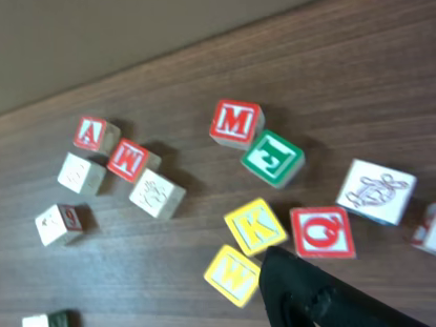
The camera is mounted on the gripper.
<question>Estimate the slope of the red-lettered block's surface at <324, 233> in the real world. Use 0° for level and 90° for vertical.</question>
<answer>0°.</answer>
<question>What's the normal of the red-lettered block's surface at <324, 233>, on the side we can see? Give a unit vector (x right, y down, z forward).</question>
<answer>[-0.23, -0.17, -0.96]</answer>
